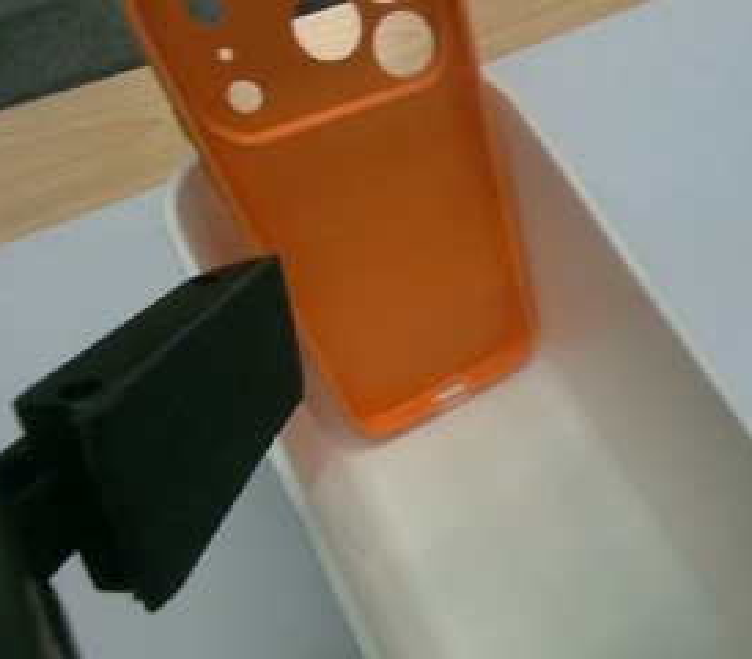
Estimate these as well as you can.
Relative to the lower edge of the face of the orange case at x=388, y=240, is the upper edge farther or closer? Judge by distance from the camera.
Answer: Closer.
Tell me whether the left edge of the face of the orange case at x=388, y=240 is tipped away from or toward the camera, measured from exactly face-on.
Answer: Toward.
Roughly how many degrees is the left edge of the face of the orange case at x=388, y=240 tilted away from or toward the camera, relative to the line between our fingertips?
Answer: 29 degrees toward.
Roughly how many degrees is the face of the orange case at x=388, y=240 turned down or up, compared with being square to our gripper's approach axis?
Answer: 18 degrees down.
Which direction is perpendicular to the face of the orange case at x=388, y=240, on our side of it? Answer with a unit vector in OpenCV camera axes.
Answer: x=0.26, y=0.51, z=-0.82
